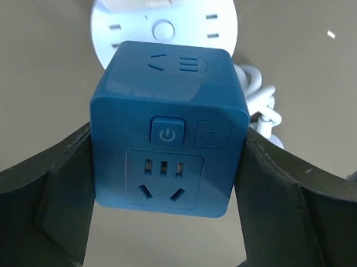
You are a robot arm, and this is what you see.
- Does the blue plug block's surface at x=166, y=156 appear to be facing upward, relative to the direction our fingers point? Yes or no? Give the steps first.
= Normal (right, down, forward): (-0.03, 0.57, -0.82)
Fingers: (-0.02, -0.85, 0.53)
Result: Yes.
